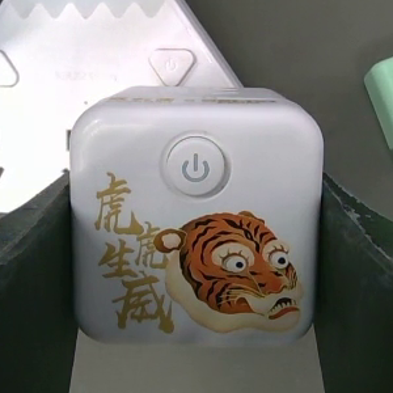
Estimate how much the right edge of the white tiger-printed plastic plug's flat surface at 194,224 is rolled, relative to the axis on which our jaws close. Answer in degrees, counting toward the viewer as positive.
0
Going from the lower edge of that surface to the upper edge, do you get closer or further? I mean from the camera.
Closer.
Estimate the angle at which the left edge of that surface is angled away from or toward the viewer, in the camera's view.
2° away from the viewer.
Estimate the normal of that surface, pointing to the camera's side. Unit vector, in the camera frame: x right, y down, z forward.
[-0.02, 0.19, -0.98]
